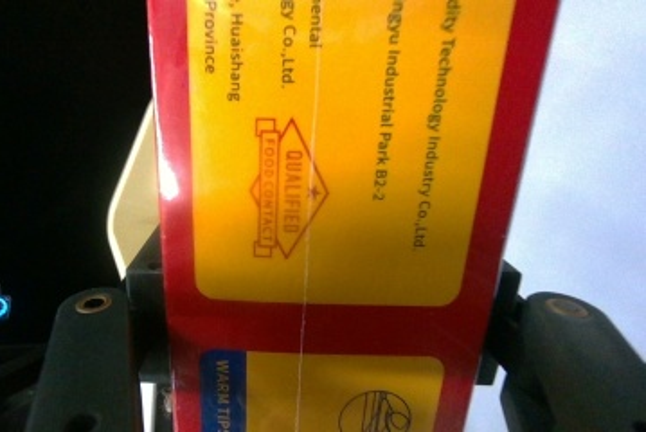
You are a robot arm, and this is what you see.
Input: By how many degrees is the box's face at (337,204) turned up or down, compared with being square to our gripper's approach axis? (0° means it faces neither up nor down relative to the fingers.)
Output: 1 degree down
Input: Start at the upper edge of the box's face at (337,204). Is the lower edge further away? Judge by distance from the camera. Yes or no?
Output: yes
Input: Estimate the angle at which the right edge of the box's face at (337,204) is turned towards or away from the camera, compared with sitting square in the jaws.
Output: 2 degrees towards
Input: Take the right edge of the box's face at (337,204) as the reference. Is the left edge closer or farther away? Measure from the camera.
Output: closer
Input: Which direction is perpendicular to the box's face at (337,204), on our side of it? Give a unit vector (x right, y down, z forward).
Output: x=0.11, y=0.33, z=-0.94
